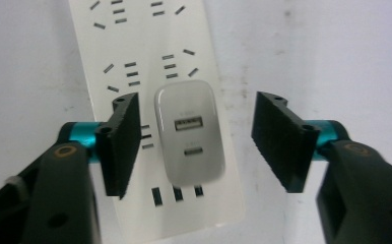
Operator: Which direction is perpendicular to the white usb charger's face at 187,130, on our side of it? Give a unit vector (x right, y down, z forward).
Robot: [0.08, -0.04, -1.00]
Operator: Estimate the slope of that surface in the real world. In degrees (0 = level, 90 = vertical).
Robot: 3 deg
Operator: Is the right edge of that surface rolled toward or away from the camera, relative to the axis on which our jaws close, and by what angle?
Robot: 0 deg
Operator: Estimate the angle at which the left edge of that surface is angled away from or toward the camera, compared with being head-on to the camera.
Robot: 2 deg toward
